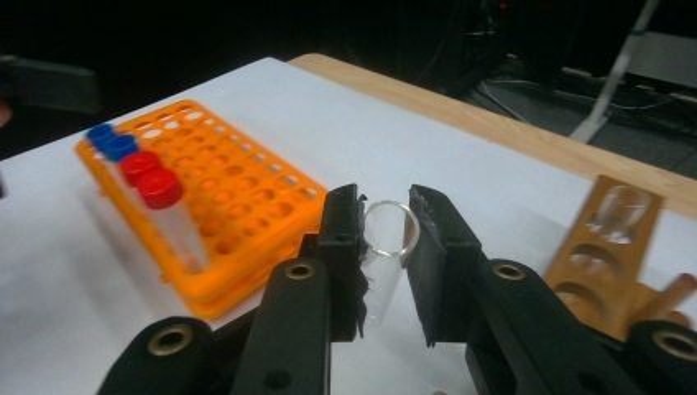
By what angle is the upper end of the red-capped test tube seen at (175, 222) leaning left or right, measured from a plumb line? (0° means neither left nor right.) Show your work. Ends: upper (147, 171); lower (201, 271)
Axis, lower to upper (right, down, forward): [0.02, -0.67, -0.74]
Up: [-0.03, -0.73, -0.68]
Result: 0 degrees
